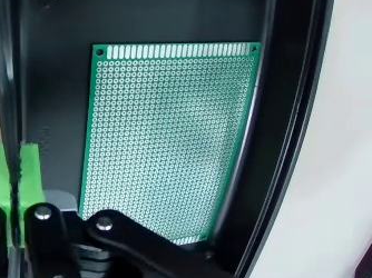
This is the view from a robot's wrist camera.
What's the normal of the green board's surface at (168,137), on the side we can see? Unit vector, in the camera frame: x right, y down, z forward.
x=0.42, y=0.51, z=-0.75
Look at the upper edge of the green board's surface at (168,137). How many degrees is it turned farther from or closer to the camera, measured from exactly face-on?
34 deg closer
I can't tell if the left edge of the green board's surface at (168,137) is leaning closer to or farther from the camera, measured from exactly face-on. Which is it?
closer
